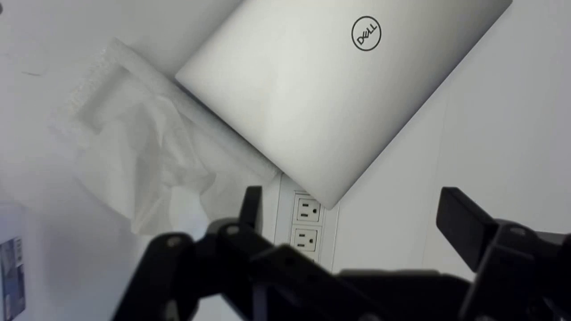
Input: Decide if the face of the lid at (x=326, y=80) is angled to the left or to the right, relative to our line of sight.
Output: To the right.
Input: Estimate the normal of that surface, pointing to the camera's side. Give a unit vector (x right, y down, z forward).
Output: [0.16, 0.10, -0.98]
